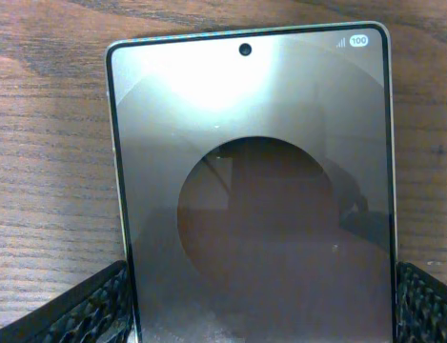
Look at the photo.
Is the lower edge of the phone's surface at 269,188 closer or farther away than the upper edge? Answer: farther away
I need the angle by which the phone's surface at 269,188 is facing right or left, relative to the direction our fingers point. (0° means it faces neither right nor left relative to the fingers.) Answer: 0°
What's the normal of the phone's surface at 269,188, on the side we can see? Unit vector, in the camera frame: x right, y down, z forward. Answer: x=-0.14, y=0.10, z=-0.99
